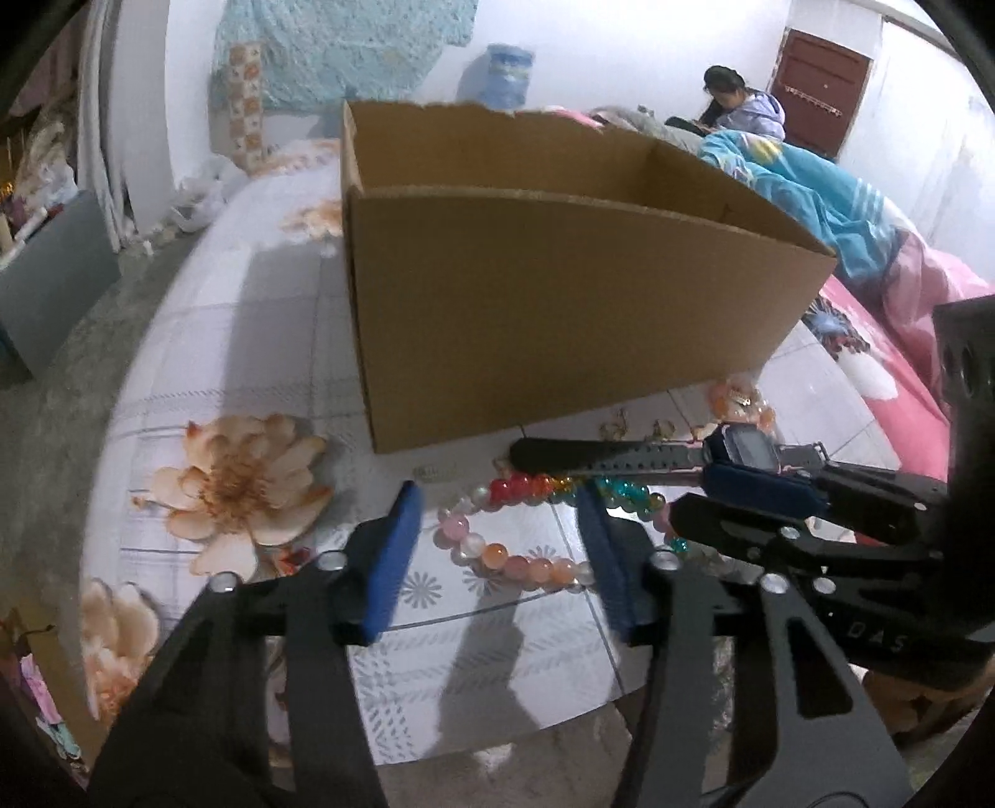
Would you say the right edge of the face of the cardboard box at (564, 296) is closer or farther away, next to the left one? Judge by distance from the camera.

Farther away.

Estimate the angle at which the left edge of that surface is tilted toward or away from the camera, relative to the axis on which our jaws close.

20° toward.

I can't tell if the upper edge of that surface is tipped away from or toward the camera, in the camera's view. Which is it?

Toward.

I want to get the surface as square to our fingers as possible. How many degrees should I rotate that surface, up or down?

Turn it 38° up.

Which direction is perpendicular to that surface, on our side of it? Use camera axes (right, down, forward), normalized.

x=0.34, y=0.77, z=-0.54

